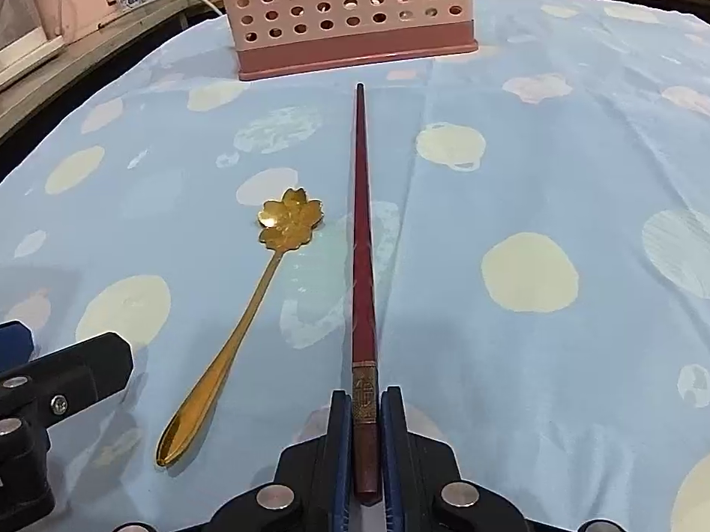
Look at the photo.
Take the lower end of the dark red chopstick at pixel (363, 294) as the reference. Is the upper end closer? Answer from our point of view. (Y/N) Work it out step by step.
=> Ends: upper (359, 84); lower (367, 505)
Axis, lower to upper (right, down, forward): x=0.00, y=-0.69, z=0.72
Result: N
